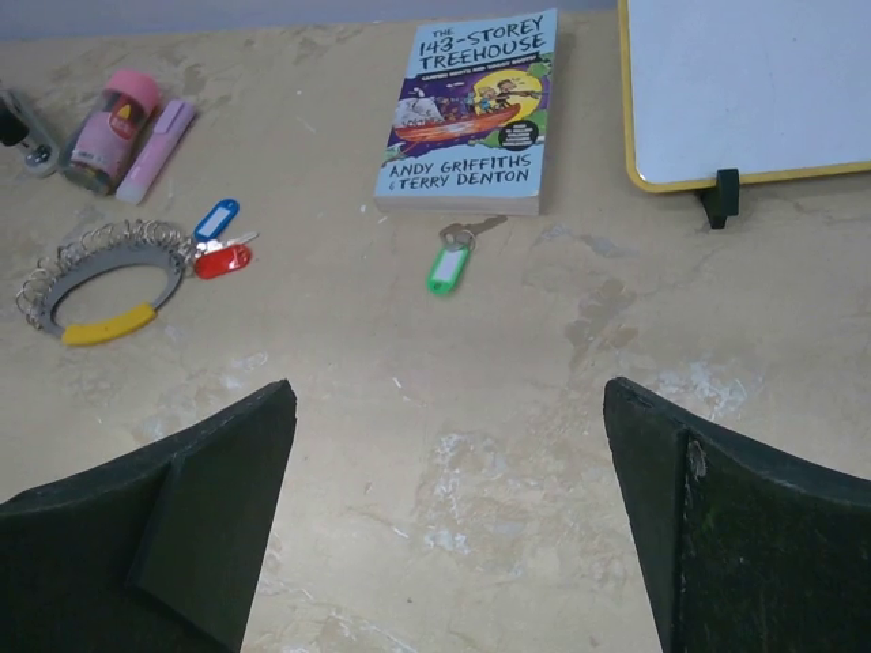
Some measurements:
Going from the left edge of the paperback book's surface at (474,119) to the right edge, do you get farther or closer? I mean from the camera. closer
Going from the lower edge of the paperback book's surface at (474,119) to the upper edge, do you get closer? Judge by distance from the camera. nope
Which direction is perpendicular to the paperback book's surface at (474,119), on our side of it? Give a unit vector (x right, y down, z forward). (-0.23, -0.41, -0.88)
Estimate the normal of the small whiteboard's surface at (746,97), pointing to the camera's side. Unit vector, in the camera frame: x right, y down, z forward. (-0.15, 0.16, -0.98)
